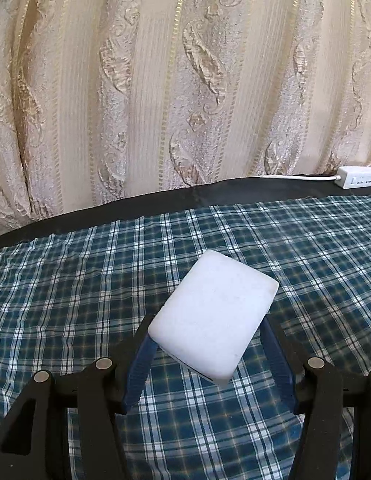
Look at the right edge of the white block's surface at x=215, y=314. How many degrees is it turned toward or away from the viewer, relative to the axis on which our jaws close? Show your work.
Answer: Normal (right, down, forward): x=-0.04, y=-0.66, z=-0.75
Line between the fingertips: x=0.99, y=0.00, z=-0.10
Result: 2° away from the viewer
